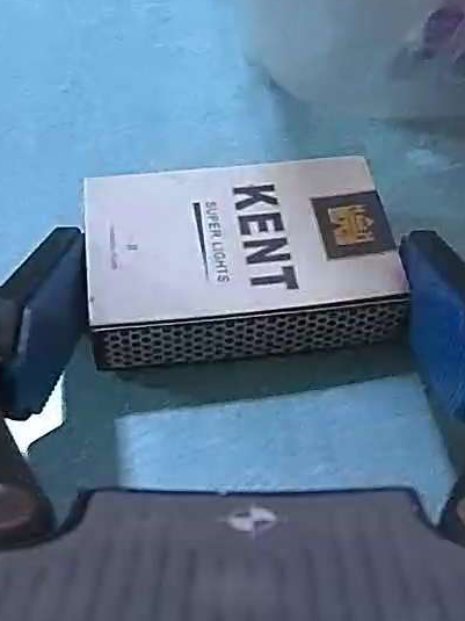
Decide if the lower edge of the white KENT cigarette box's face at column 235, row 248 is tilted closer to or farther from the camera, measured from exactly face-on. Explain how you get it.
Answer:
Normal (right, down, forward): x=-0.04, y=-0.53, z=-0.84
Result: closer to the camera
